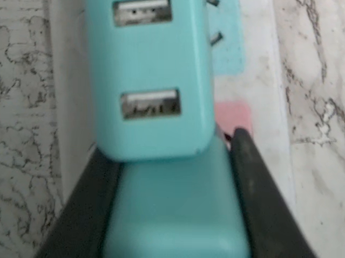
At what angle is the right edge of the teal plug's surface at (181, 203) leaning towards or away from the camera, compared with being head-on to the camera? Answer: Towards the camera by 1 degree.
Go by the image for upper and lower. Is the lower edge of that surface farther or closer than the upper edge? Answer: Closer.
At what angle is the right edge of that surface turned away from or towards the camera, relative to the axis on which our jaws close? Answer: Towards the camera by 1 degree.
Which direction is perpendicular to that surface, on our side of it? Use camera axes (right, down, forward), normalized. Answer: (-0.02, -0.85, -0.53)
